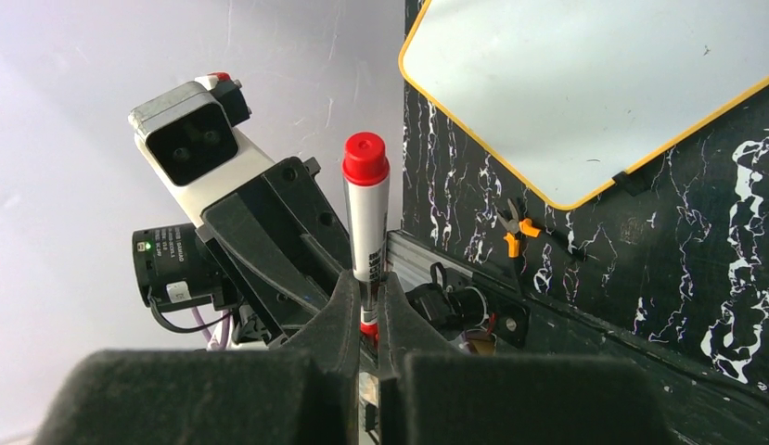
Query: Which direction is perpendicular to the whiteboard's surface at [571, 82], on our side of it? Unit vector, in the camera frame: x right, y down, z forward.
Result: [-0.56, 0.60, -0.58]
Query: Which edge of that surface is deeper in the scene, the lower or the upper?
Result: Lower
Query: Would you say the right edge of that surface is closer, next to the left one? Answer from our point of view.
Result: Yes
